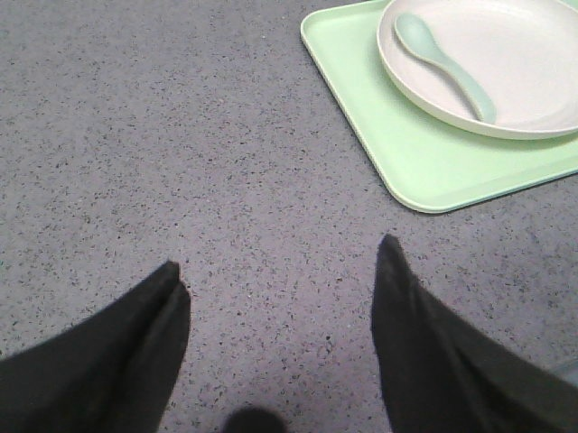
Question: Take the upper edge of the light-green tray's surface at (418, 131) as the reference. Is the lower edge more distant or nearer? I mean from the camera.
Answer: Nearer

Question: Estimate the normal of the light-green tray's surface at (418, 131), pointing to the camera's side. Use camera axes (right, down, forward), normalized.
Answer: [0.02, -0.53, -0.85]

